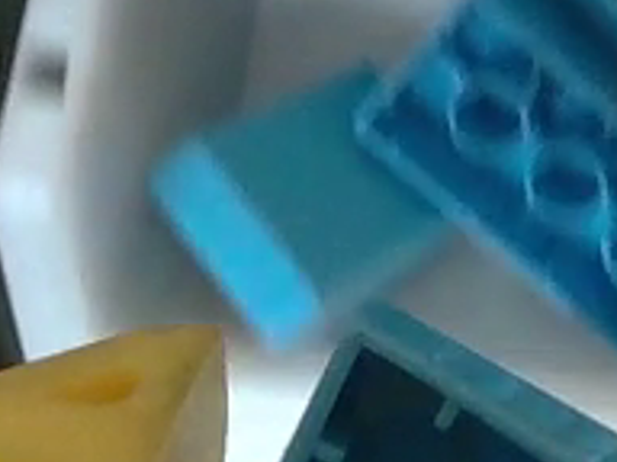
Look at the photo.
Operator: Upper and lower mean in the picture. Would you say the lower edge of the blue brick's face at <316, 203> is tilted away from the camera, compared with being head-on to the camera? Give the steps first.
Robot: Normal (right, down, forward): x=0.46, y=-0.50, z=-0.74
Result: no
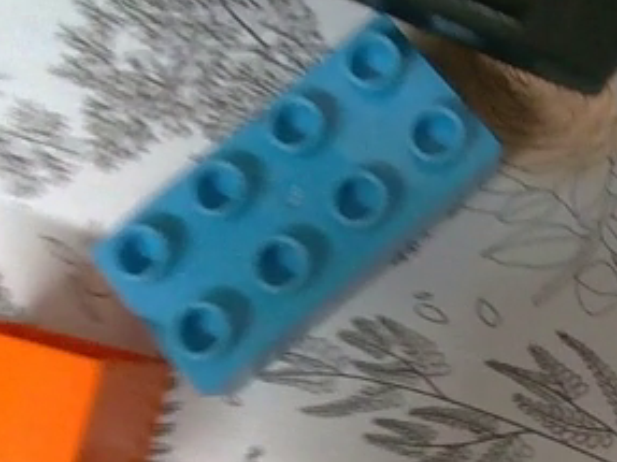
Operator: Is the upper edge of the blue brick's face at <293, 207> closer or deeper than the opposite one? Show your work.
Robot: Normal (right, down, forward): x=-0.17, y=-0.16, z=-0.97
Result: deeper
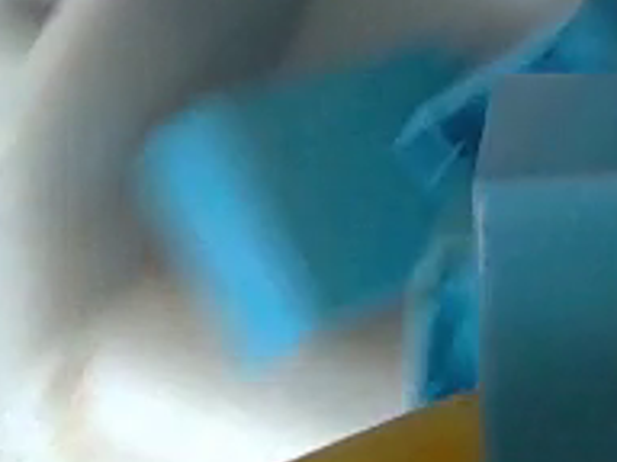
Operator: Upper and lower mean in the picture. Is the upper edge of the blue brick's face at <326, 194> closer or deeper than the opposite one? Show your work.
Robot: Normal (right, down, forward): x=0.49, y=-0.29, z=-0.82
Result: deeper
